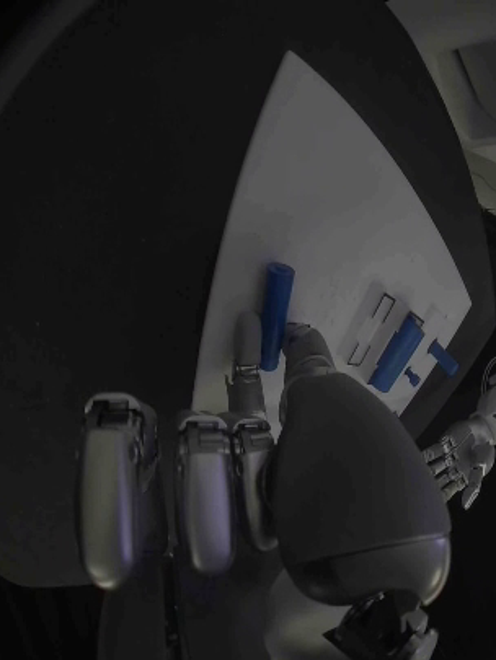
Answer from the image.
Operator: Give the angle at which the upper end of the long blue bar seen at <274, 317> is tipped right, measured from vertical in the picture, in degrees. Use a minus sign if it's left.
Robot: 7
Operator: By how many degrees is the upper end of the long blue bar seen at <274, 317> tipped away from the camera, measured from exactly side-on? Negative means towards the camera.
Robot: -28
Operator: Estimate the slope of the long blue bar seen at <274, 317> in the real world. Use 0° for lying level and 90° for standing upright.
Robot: 1°.
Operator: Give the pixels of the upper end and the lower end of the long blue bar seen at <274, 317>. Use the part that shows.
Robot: <281, 263> and <268, 371>
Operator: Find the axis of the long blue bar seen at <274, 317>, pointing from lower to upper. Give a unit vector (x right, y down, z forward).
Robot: [0.06, -0.86, -0.51]
